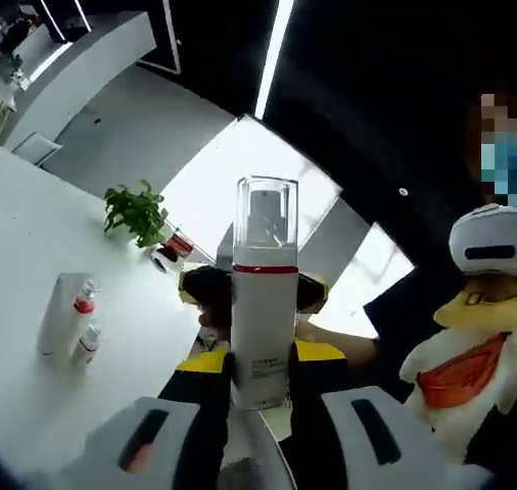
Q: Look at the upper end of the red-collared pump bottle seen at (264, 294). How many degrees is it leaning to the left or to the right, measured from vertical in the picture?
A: 1 deg to the right
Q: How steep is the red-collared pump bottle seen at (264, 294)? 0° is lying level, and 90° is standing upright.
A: 52 deg
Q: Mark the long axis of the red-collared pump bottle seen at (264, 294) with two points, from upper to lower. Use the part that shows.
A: (265, 177) and (260, 409)
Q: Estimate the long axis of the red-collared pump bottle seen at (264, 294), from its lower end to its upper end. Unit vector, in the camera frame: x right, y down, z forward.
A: [0.01, -1.00, 0.05]
